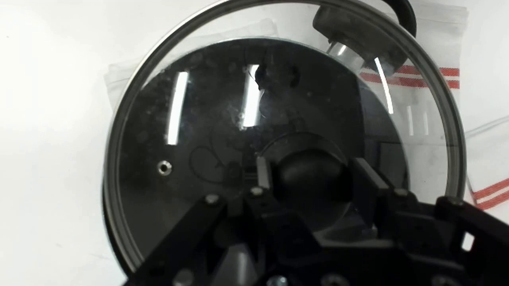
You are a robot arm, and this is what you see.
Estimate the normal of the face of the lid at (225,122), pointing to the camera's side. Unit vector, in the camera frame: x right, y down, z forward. [0.07, 0.04, -1.00]
